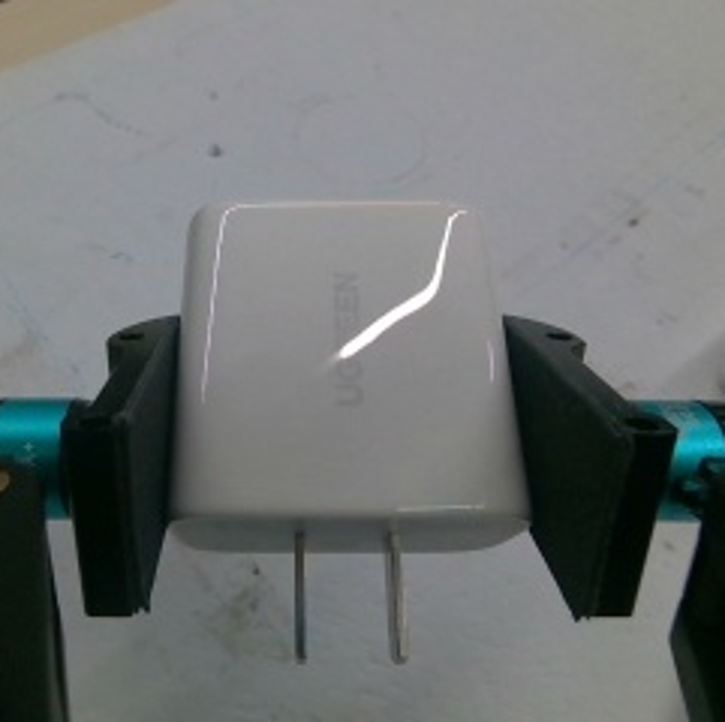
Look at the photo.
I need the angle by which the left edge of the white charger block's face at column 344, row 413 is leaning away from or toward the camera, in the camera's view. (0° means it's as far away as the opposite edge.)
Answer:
4 degrees toward
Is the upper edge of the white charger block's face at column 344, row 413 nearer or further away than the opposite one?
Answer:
further away
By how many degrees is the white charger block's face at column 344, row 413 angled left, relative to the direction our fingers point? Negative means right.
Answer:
2
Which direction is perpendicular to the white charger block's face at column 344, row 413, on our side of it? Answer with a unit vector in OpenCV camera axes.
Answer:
[0.08, -0.41, -0.91]
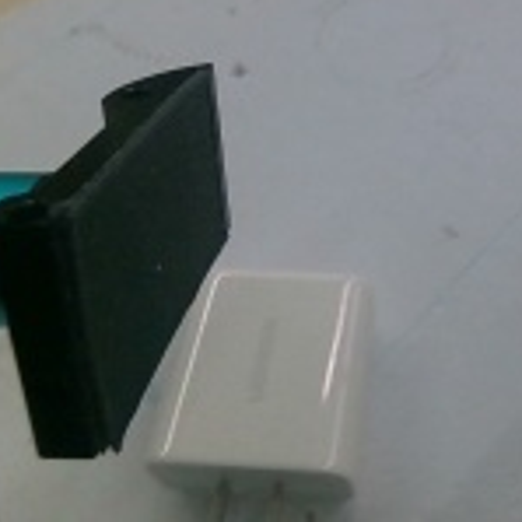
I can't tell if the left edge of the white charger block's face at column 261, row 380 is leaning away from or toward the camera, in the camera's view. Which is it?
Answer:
away
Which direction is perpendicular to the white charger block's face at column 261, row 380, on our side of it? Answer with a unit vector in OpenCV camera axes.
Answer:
[-0.18, -0.48, -0.86]
